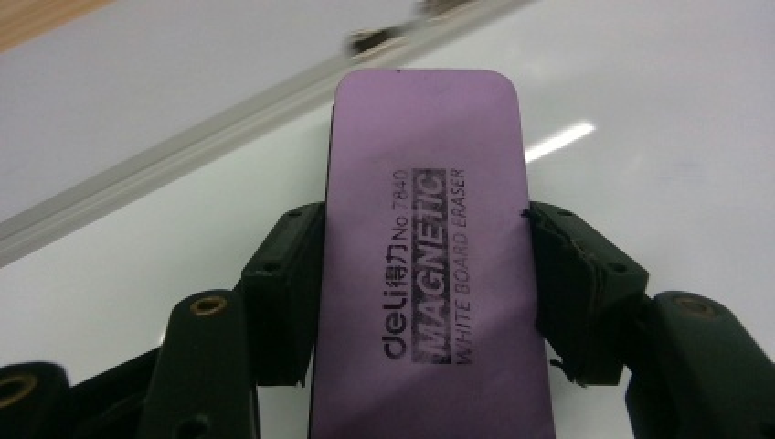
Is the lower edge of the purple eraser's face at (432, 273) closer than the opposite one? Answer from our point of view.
Yes
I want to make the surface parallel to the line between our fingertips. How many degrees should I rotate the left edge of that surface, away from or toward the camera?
0°
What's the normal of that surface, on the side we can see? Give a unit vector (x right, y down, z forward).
x=-0.01, y=-0.36, z=-0.93
